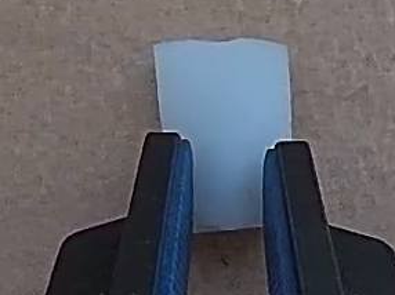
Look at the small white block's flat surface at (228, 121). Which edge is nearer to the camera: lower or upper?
lower
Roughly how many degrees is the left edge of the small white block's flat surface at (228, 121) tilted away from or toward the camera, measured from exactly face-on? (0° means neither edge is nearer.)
toward by 3 degrees
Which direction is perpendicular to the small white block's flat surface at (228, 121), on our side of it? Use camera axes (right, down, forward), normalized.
[0.01, -0.14, -0.99]
